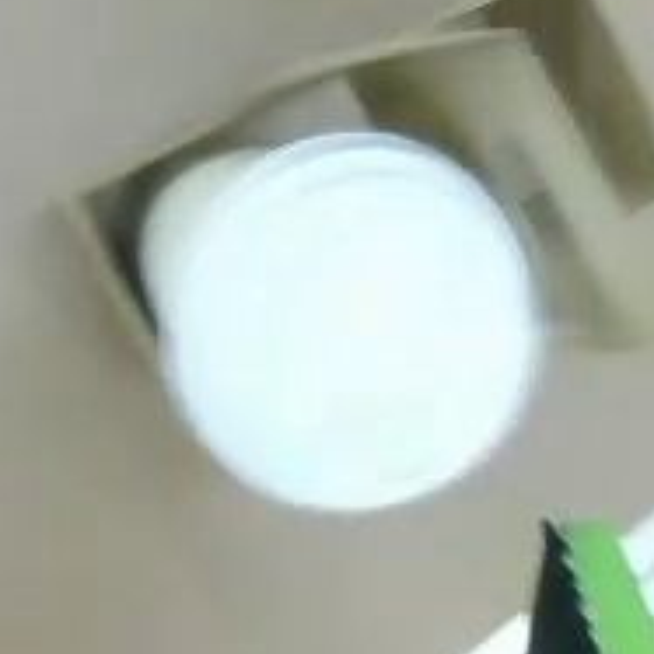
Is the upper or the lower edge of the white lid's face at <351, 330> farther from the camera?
The lower edge
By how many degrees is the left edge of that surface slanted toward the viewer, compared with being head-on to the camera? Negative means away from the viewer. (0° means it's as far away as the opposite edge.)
13
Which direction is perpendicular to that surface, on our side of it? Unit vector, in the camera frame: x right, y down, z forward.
(0.21, 0.17, -0.96)
